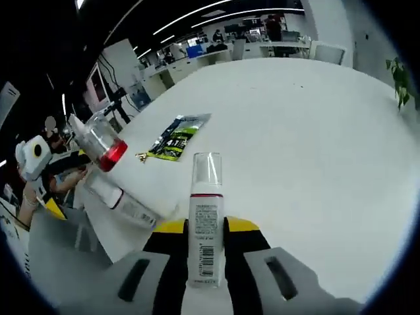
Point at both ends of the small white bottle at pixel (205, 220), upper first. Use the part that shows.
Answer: (208, 152) and (203, 287)
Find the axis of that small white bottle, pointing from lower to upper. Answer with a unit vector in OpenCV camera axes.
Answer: (0.02, -0.88, 0.47)
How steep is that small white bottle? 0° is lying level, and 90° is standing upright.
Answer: 14°
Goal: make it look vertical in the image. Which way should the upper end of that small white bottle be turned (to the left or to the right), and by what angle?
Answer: turn it 2° left
